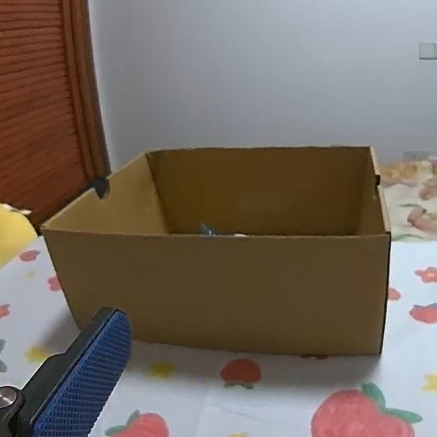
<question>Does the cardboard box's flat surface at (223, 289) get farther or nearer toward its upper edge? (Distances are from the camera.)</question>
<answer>nearer</answer>
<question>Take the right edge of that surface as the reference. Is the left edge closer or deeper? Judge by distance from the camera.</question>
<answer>deeper</answer>
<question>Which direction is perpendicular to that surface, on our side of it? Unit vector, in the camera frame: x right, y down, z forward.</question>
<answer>x=-0.27, y=0.47, z=-0.84</answer>
